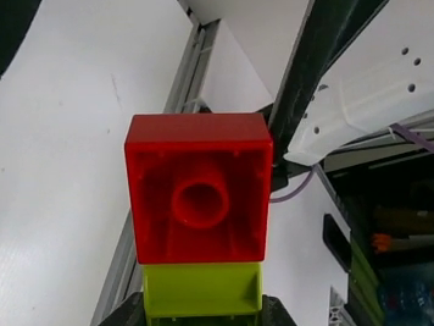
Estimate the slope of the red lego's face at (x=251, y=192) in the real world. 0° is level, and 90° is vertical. 68°
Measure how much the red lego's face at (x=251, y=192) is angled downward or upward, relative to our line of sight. downward by 26°
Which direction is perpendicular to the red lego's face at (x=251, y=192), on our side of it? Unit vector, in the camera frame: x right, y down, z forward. x=0.01, y=0.39, z=-0.92
